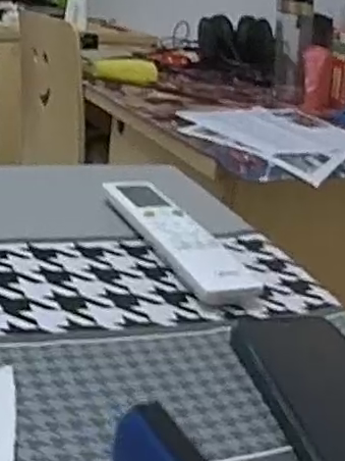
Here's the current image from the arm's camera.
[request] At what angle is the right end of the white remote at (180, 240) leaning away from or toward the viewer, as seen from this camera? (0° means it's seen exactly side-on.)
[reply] toward the viewer by 52 degrees
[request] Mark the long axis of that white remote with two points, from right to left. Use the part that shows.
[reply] (246, 308) and (112, 174)
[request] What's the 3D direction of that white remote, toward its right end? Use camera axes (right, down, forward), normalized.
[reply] (0.46, 0.43, -0.78)
